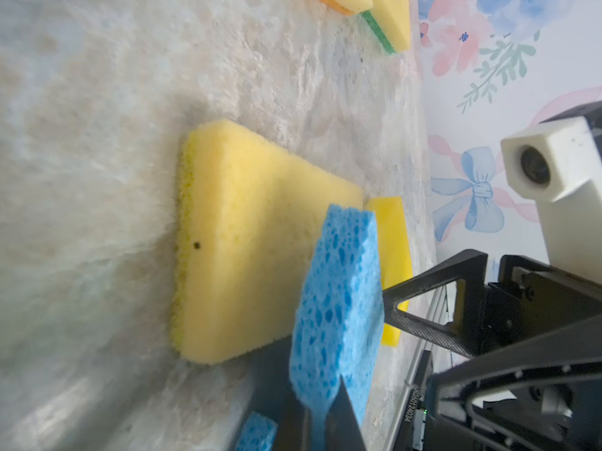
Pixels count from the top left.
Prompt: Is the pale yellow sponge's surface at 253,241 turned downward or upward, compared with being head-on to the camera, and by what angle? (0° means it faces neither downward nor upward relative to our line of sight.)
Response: down by 6 deg

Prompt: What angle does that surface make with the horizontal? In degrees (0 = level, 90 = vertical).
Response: 3 deg

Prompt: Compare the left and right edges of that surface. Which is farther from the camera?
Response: right

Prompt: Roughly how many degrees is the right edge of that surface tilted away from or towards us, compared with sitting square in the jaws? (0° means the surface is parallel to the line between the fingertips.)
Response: away by 58 deg

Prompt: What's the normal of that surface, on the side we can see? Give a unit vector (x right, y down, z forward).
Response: (0.83, 0.04, -0.56)

